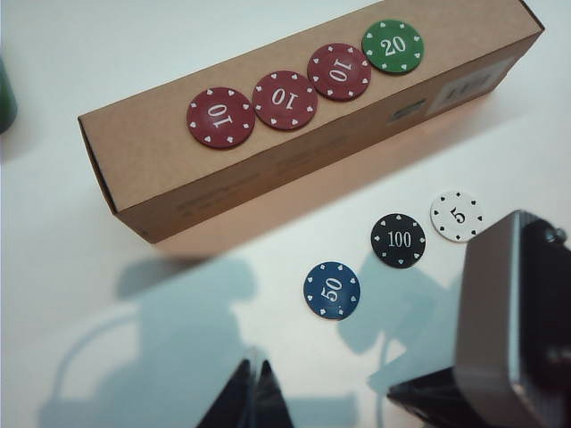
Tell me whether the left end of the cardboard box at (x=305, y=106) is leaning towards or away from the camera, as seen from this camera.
towards
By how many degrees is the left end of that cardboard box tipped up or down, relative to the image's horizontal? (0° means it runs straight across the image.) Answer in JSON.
{"direction": "down", "degrees": 22}
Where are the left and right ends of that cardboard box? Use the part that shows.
(x=100, y=188) and (x=539, y=12)
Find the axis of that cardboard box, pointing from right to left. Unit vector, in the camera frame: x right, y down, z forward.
x=-0.90, y=0.41, z=-0.16
